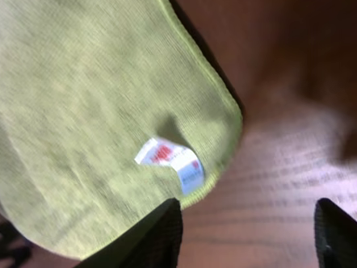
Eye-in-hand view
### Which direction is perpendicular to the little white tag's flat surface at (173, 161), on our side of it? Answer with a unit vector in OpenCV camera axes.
[-0.60, 0.37, -0.70]

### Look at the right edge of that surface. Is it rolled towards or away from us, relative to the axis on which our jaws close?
Towards.

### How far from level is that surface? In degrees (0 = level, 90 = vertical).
0°.

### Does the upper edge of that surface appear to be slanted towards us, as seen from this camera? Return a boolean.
True

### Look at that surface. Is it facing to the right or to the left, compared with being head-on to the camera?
Left.

